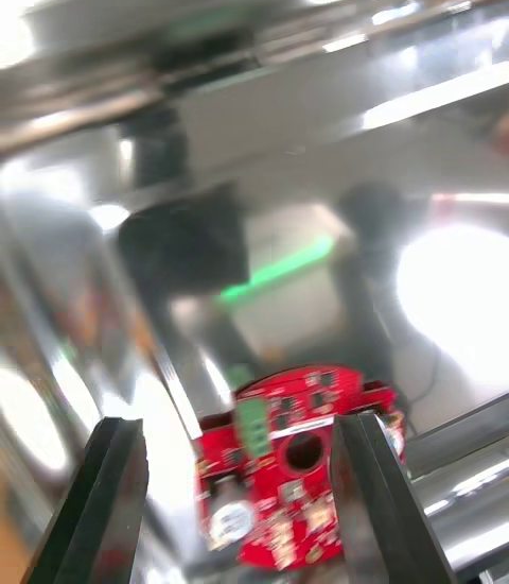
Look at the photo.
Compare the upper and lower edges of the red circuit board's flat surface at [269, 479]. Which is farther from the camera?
the lower edge
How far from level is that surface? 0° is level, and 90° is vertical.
10 deg
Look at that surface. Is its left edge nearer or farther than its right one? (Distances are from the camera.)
nearer
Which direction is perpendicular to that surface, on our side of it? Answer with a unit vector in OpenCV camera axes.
[0.26, 0.22, -0.94]
